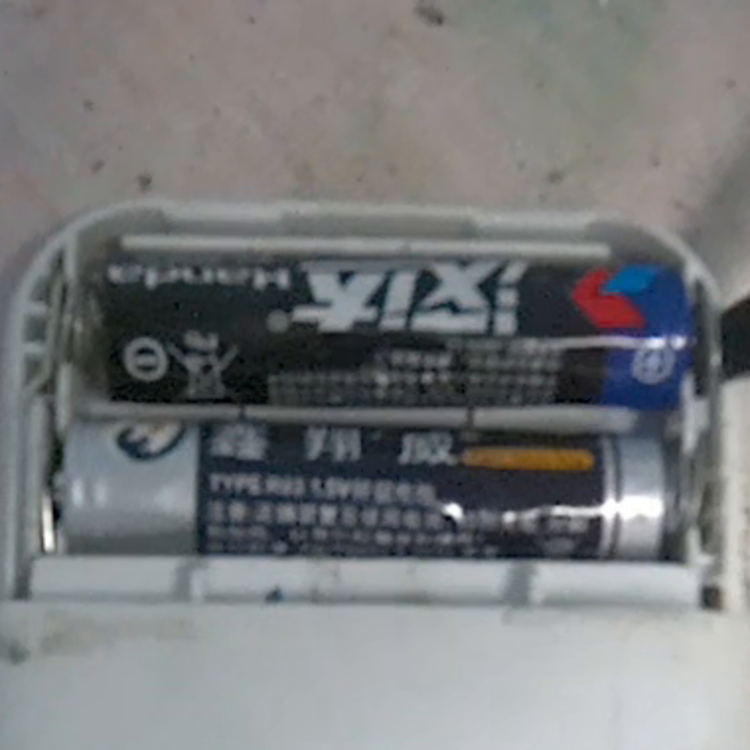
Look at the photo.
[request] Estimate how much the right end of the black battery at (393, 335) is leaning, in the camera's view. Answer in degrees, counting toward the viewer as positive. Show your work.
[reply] Ends: right (694, 339); left (95, 331)
Axis, left to right (right, down, forward): x=1.00, y=0.01, z=0.02
Result: -2
